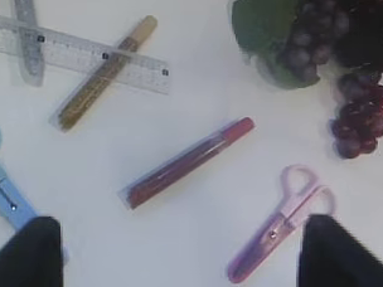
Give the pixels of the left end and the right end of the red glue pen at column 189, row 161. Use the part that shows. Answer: column 127, row 201 and column 252, row 121
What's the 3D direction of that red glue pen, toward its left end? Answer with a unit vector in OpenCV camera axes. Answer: [-0.72, 0.45, -0.53]
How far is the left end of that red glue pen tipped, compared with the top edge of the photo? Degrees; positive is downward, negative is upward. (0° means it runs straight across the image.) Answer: 33
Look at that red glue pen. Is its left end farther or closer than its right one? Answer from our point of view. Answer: closer
